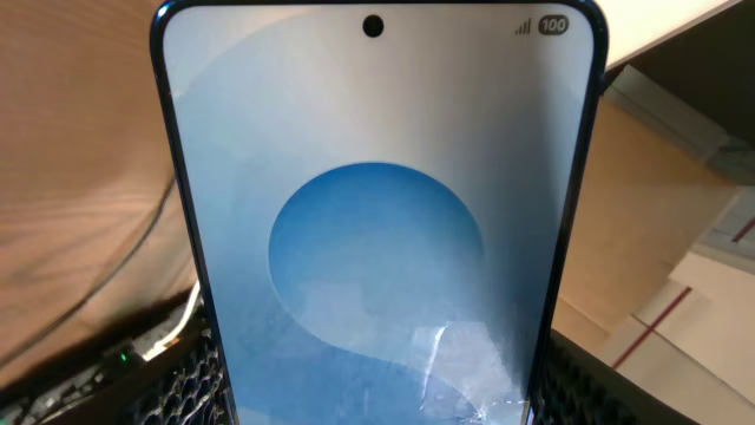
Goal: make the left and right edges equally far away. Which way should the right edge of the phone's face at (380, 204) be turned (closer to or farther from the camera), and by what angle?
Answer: turn it farther from the camera by 1 degree
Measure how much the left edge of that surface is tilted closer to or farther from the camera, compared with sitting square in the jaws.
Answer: farther by 1 degree
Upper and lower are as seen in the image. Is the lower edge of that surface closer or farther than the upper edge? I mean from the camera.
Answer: farther
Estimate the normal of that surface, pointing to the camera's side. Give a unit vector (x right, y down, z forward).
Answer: [-0.03, 0.35, -0.94]
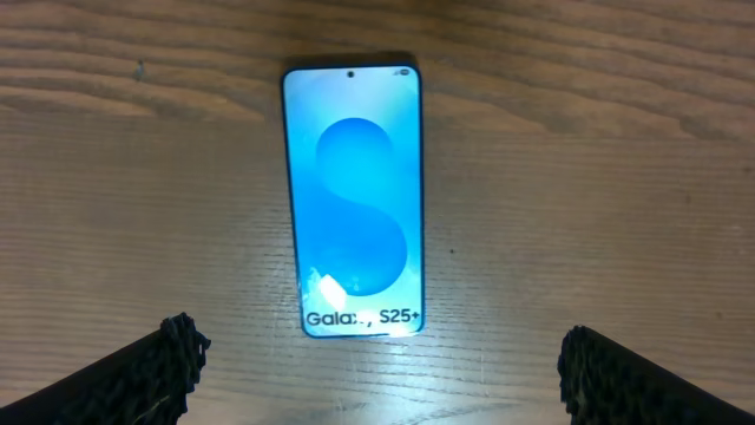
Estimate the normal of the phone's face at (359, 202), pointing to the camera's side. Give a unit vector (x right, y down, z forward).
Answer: [0.02, 0.22, -0.97]
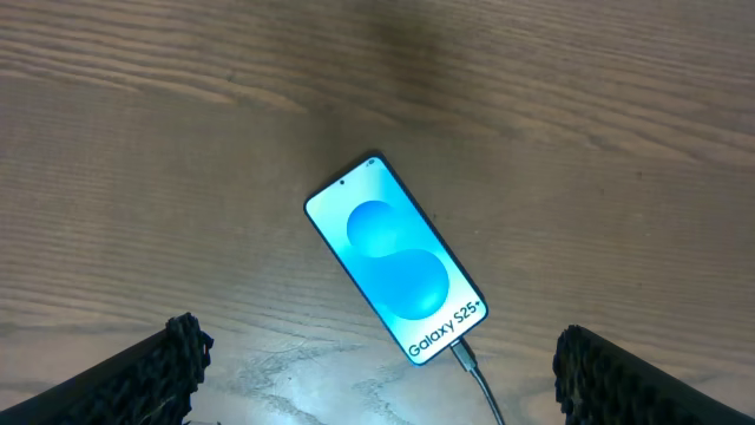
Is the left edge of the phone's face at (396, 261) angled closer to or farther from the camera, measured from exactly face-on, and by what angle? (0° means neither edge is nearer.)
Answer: closer by 5 degrees
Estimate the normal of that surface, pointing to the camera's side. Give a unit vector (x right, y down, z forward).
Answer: [0.04, -0.07, -1.00]
